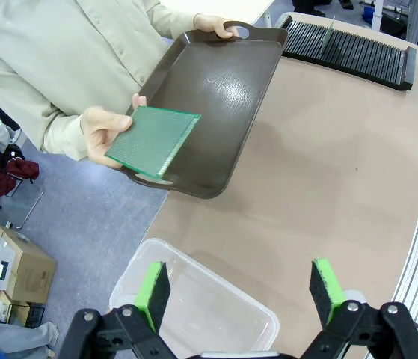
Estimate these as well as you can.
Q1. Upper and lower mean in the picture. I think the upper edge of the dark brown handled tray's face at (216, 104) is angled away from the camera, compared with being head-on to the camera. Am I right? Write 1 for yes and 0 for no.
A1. 1

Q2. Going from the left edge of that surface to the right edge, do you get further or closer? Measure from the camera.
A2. Closer.

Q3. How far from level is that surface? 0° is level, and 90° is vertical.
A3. 5 deg.

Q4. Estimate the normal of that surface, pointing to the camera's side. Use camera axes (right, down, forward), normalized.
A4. (-0.37, -0.37, -0.85)

